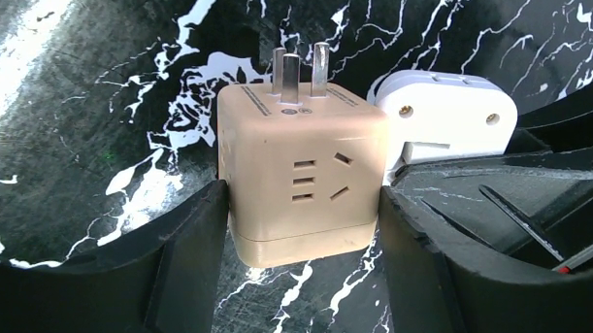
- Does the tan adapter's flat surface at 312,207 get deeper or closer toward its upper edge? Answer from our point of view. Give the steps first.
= Normal (right, down, forward): [0.31, 0.39, -0.87]
Result: Closer.
